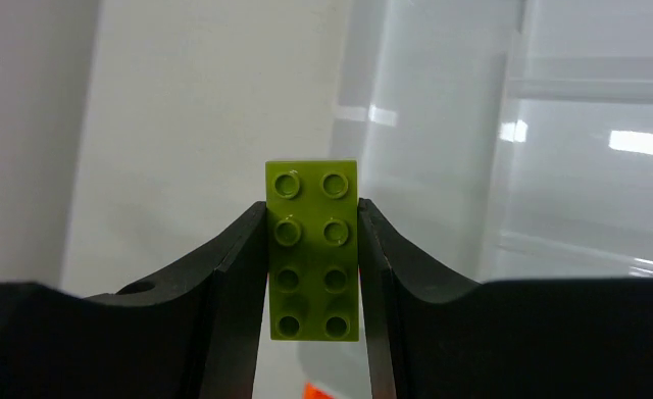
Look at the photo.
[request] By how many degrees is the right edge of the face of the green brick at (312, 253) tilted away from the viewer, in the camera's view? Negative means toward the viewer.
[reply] -5
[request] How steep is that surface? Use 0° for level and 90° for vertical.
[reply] 33°
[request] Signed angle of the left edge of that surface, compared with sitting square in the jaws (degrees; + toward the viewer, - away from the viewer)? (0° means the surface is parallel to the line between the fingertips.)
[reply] -2
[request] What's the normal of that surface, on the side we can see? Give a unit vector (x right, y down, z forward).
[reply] [-0.05, 0.06, -1.00]
